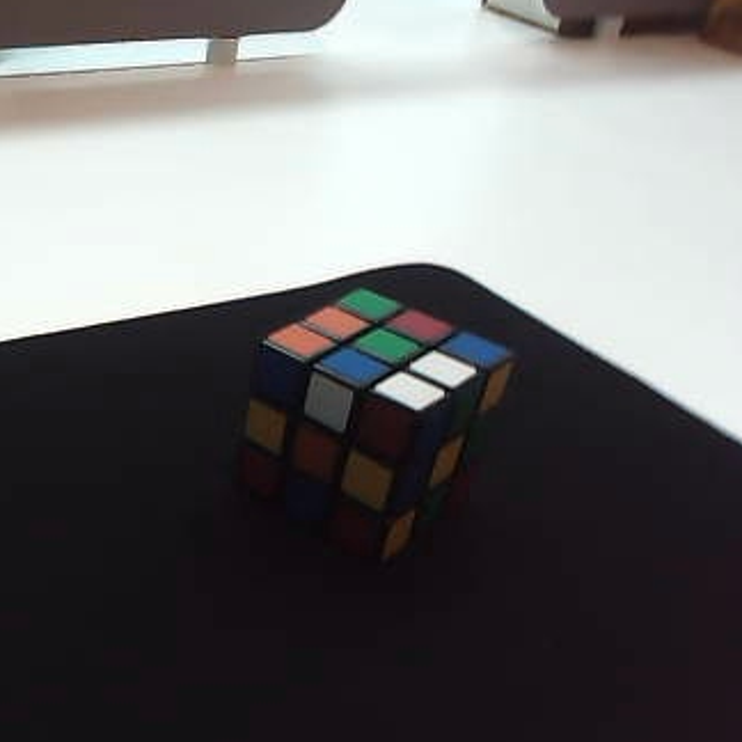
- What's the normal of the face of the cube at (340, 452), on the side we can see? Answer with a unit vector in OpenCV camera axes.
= x=-0.52, y=0.31, z=-0.80
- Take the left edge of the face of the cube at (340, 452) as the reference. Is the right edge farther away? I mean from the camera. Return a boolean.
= False
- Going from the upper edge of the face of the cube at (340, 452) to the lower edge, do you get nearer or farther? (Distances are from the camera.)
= Farther
